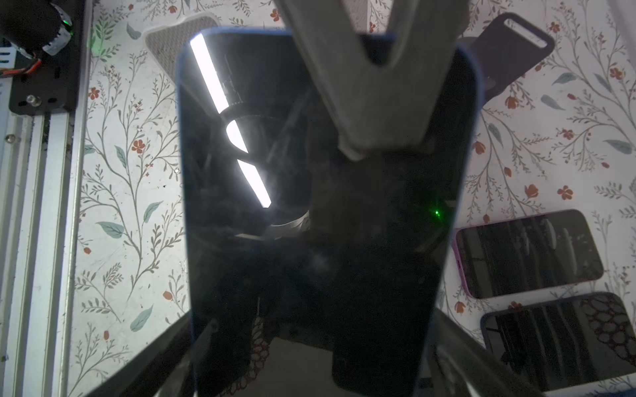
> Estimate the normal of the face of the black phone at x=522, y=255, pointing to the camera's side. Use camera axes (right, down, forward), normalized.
[-0.02, -0.16, -0.99]
